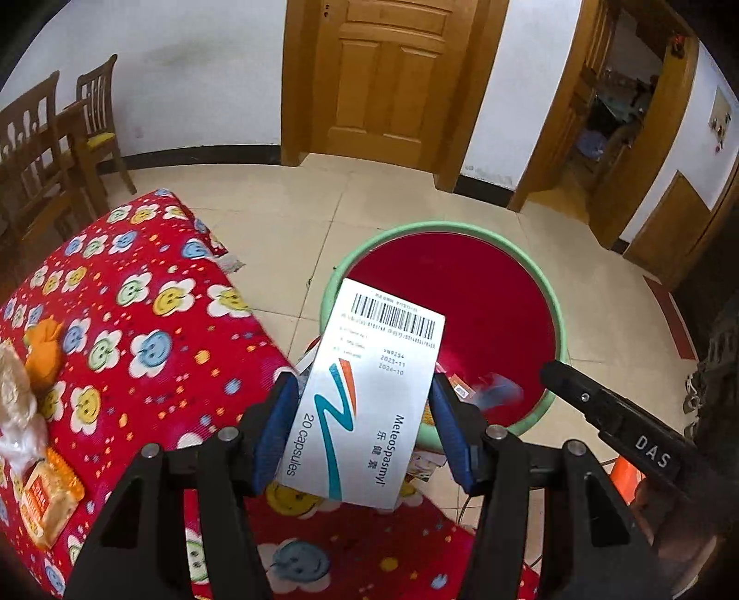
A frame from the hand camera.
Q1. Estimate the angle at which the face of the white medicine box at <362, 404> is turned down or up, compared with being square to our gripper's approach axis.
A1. Up by 33°

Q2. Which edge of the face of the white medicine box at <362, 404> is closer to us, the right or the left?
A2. Left

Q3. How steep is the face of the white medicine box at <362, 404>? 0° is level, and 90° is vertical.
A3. 21°

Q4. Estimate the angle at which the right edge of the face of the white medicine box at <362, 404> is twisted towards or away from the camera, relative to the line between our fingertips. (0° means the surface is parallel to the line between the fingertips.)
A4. Away by 12°

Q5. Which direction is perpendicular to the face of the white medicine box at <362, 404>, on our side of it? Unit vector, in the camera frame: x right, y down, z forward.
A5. [0.23, -0.32, -0.92]

